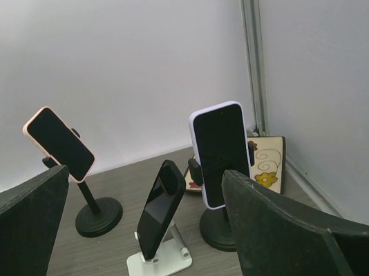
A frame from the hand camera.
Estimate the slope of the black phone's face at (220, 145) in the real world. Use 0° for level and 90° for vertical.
83°

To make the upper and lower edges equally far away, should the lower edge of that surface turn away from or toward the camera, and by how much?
Turn it toward the camera by 21°

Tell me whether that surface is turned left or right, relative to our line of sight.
Right

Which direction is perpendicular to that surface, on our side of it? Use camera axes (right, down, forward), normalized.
[0.34, 0.29, -0.90]

